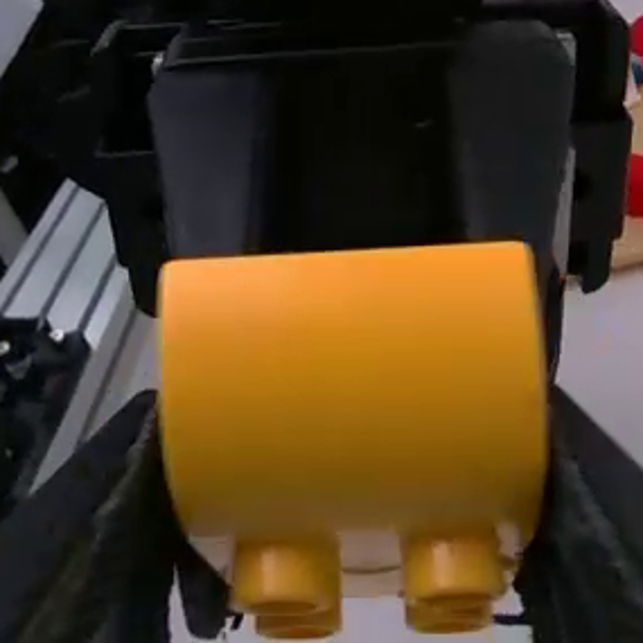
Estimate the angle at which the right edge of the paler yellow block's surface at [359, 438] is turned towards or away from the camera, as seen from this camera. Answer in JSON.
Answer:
{"direction": "away", "degrees": 2}
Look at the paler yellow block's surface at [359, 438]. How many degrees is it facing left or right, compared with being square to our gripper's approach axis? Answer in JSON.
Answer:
{"direction": "right", "degrees": 2}
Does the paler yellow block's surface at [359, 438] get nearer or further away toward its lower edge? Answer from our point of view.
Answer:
Further away.
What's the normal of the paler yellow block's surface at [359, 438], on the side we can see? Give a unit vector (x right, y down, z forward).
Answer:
(0.00, 0.48, -0.88)
